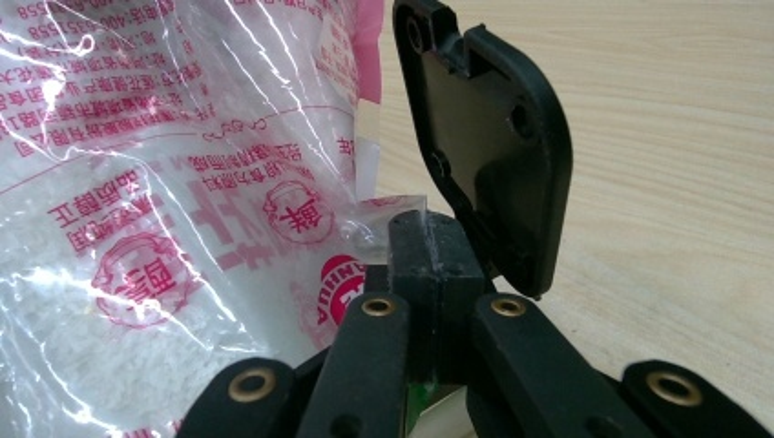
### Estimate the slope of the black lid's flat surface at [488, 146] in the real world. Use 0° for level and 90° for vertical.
85°

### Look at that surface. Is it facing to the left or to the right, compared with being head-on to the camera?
Left

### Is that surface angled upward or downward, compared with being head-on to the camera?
Down

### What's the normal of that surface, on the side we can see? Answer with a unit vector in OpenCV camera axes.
(-0.90, 0.43, -0.07)

